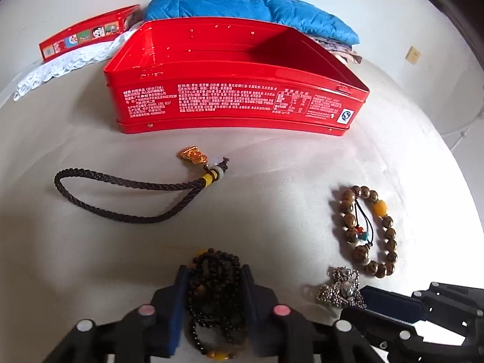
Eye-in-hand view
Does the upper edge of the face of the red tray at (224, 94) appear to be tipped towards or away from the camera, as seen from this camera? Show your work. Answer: Normal (right, down, forward): x=0.16, y=0.81, z=-0.56
Result: Towards.
